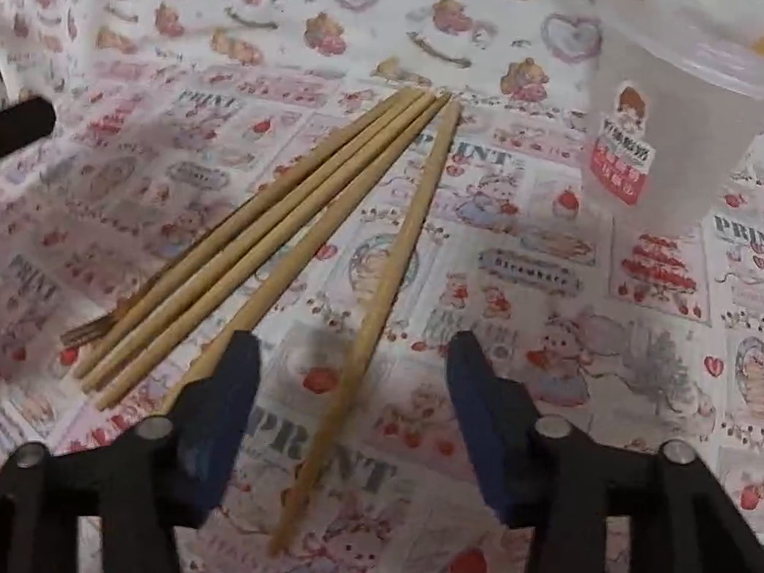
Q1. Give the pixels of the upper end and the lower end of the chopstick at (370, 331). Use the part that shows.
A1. (458, 100) and (272, 554)

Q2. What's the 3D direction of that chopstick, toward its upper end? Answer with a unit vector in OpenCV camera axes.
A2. x=0.32, y=-0.79, z=0.52

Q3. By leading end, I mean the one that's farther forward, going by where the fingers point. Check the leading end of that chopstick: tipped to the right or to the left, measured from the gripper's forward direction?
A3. Right.

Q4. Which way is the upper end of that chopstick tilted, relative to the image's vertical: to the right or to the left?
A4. Right.

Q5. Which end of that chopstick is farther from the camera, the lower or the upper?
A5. Upper.

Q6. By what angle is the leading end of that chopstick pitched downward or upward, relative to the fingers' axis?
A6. 36° up.

